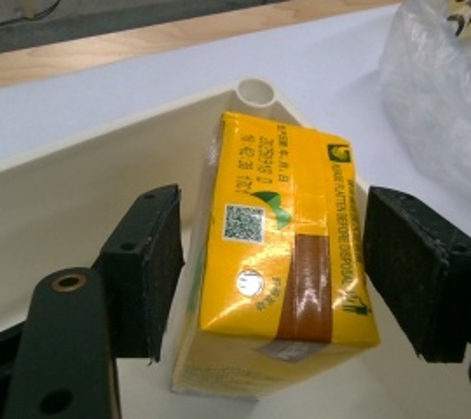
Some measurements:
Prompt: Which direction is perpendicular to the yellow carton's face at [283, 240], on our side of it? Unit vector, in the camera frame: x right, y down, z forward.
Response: (0.16, -0.50, -0.85)

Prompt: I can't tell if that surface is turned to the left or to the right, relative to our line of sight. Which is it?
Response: Right

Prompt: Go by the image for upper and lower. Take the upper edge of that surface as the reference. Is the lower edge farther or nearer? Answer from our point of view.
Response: Nearer

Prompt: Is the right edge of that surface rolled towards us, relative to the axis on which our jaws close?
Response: Nope

